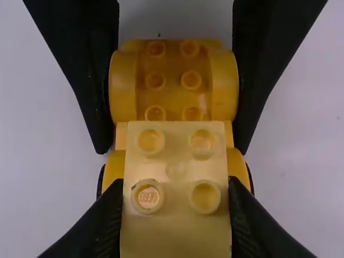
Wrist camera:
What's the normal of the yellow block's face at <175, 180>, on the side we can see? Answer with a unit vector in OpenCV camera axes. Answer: (0.00, -0.31, -0.95)
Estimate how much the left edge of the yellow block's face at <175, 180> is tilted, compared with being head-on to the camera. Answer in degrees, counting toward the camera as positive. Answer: 1
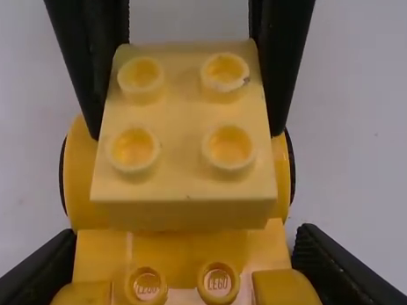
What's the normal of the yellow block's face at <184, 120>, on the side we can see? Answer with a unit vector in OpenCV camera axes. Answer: (-0.03, -0.43, -0.90)
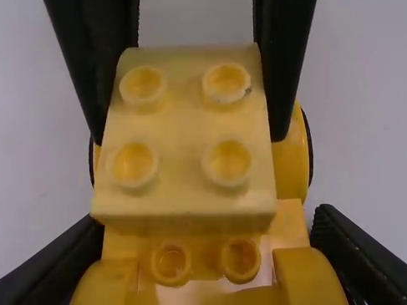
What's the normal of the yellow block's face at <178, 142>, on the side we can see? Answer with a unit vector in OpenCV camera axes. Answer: (-0.10, -0.20, -0.97)
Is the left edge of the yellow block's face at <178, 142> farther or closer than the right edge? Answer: farther
